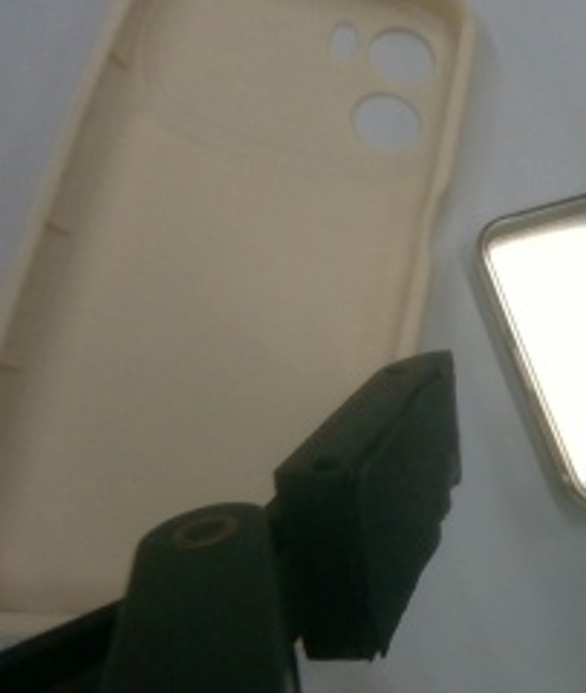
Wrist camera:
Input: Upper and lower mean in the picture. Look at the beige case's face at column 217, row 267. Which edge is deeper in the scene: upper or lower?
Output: the upper edge
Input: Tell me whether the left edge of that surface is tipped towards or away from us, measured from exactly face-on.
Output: away from us
